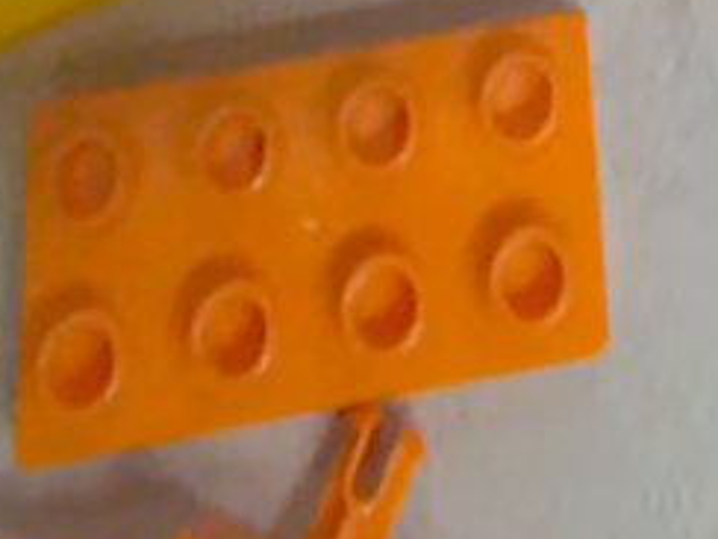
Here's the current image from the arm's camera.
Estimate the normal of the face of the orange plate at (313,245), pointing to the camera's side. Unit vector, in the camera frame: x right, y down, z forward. x=-0.12, y=0.05, z=-0.99
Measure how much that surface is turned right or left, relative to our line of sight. 8° left
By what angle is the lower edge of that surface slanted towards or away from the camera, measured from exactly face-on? 3° away
